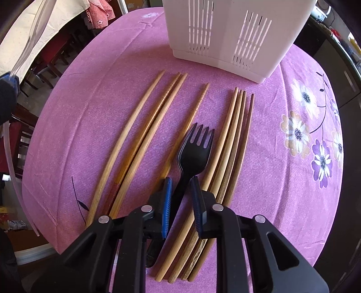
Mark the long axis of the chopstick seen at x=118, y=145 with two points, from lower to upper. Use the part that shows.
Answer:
x=87, y=228 and x=164, y=69
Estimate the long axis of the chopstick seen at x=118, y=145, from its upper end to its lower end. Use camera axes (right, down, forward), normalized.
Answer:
x=-0.40, y=0.89, z=-0.20
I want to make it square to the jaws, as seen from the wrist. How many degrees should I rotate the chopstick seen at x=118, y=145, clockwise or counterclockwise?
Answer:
turn it counterclockwise by 26°
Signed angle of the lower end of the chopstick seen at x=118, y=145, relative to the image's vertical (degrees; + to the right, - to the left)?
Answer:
-26
